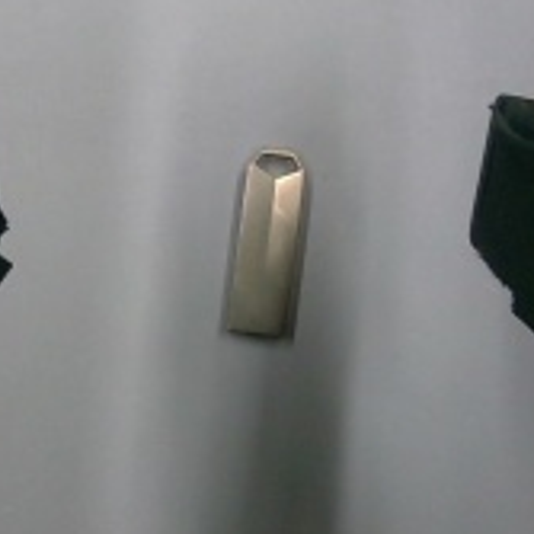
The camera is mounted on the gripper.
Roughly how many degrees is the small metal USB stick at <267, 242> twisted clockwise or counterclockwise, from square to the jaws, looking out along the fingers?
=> 9° clockwise
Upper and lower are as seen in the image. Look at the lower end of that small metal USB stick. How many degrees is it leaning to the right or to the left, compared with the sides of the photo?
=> 7° to the left
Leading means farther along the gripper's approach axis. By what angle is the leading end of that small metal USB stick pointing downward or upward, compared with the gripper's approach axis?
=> 63° upward
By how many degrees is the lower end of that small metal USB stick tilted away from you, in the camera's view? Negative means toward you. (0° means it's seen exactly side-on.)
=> -5
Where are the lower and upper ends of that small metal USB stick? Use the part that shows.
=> <255, 337> and <278, 150>
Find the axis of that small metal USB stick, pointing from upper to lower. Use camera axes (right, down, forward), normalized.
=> x=-0.13, y=0.99, z=-0.04
